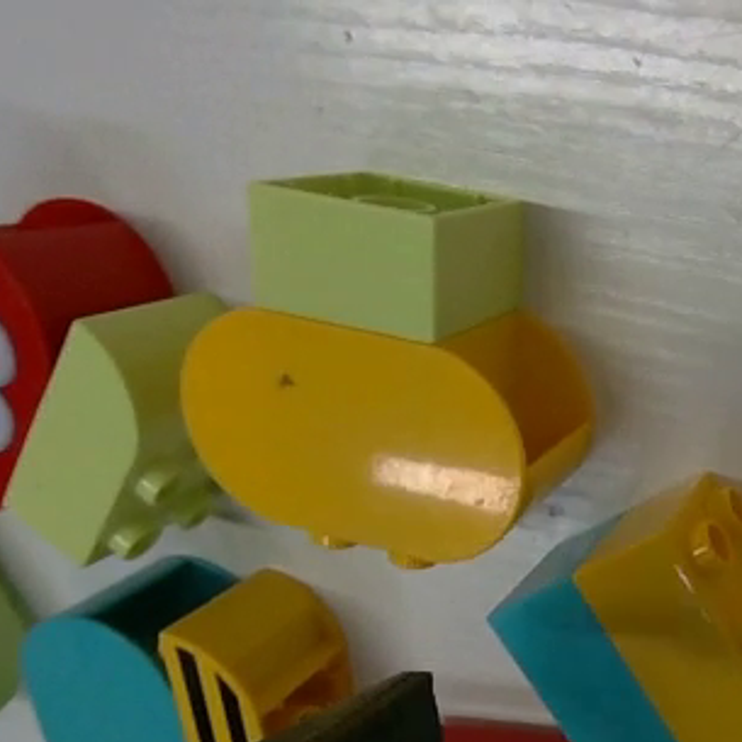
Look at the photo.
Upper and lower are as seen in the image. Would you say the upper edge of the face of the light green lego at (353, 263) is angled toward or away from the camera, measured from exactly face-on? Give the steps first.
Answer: Normal (right, down, forward): [-0.53, 0.23, -0.82]
Result: toward the camera
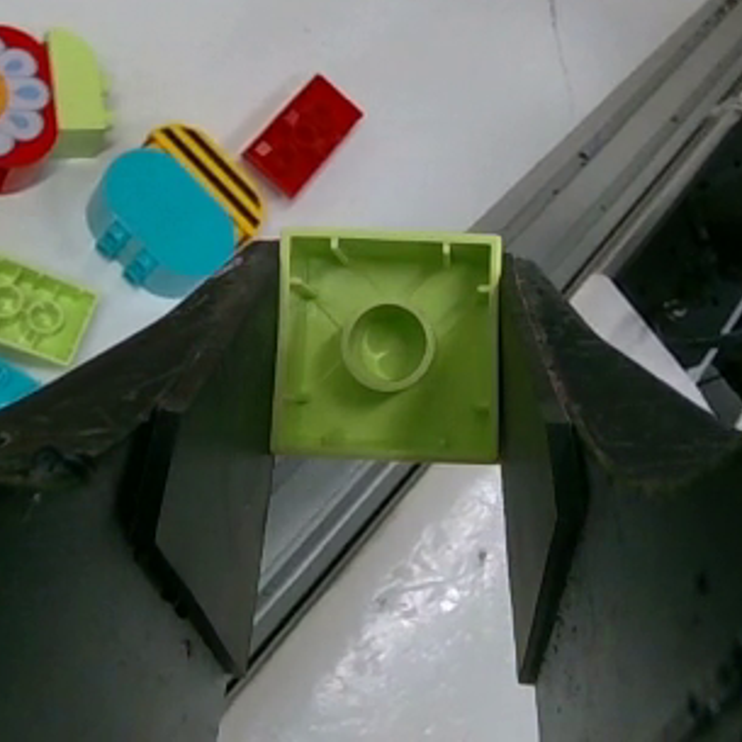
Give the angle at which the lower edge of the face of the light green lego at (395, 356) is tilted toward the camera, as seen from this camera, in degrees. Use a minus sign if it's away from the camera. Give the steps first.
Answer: Normal (right, down, forward): [-0.01, -0.06, -1.00]
Result: 5
